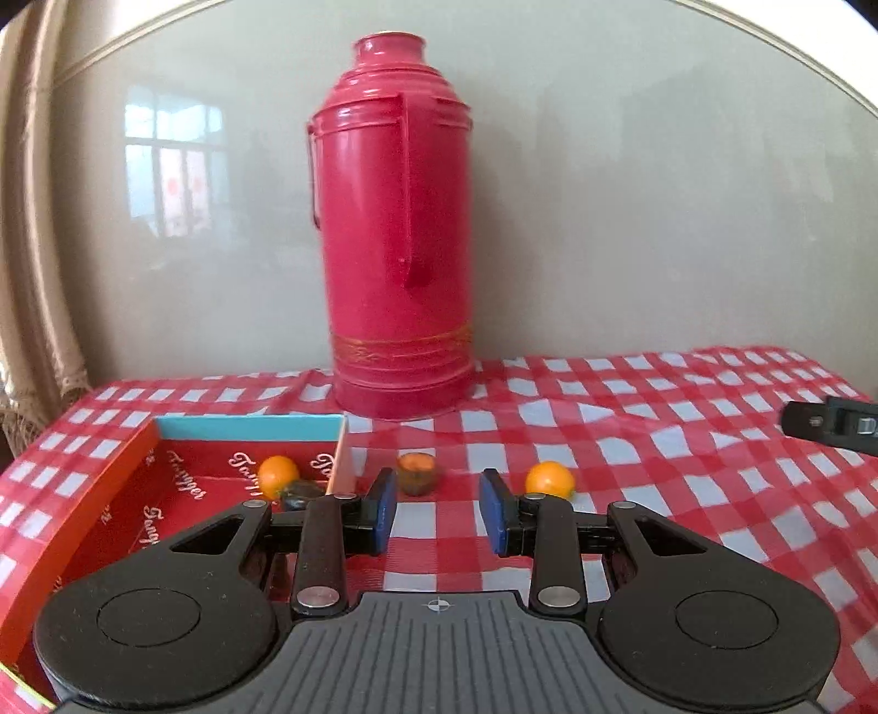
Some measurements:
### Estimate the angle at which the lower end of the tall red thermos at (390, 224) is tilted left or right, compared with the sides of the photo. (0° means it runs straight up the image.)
3 degrees right

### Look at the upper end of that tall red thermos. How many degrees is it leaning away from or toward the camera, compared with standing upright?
0 degrees

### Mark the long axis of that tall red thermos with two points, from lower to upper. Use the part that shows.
(404, 421) and (383, 31)

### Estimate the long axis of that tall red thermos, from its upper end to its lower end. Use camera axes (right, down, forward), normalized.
x=0.03, y=0.92, z=0.40

